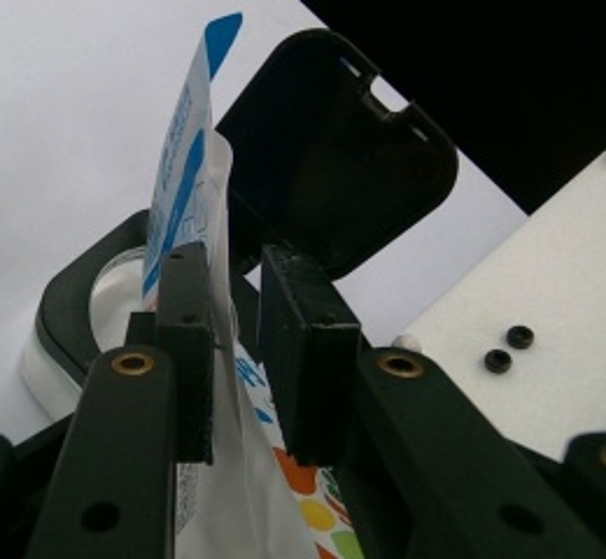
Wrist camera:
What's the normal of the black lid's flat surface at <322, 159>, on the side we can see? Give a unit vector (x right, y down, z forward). x=-0.32, y=0.46, z=-0.83
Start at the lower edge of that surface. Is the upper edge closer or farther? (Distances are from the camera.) Closer
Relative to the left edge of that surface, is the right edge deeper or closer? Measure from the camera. Closer
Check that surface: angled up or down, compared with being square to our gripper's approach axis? Down
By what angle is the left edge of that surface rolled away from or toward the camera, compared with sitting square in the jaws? 30° away
